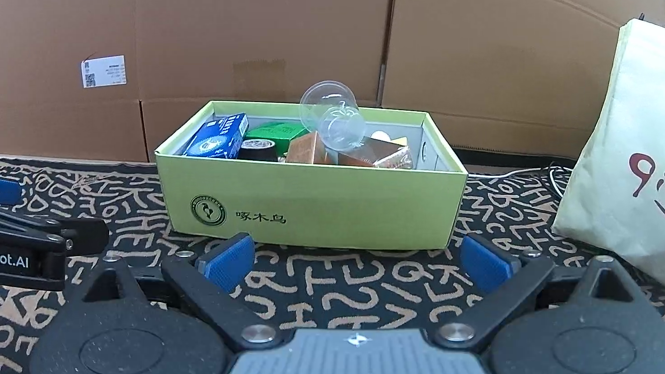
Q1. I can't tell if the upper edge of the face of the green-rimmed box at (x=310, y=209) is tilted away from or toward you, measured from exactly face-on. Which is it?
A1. toward me

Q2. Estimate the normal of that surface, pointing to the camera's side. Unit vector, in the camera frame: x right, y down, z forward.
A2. [0.03, 0.55, -0.84]

